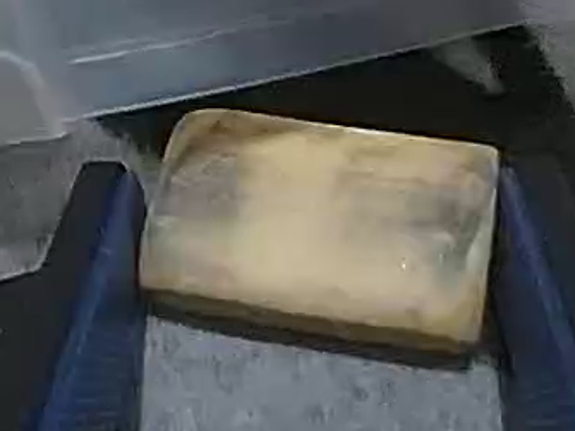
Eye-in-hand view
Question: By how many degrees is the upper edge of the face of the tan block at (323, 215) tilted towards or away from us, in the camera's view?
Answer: Away by 18°.

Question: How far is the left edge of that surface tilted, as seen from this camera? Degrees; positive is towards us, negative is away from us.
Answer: -2

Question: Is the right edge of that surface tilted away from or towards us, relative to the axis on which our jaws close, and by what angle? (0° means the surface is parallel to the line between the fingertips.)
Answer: Towards by 3°.

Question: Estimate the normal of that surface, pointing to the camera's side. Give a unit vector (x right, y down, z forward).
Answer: (-0.07, -0.32, -0.95)

